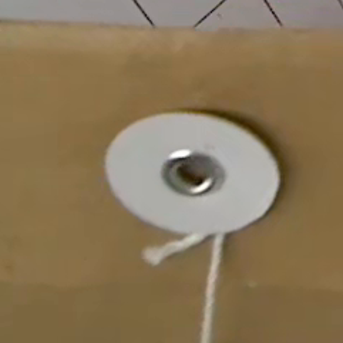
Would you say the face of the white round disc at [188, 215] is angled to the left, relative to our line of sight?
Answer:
Yes.
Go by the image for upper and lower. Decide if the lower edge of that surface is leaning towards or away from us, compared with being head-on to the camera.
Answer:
Away.
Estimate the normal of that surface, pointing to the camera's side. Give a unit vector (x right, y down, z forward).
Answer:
(-0.35, 0.68, -0.64)
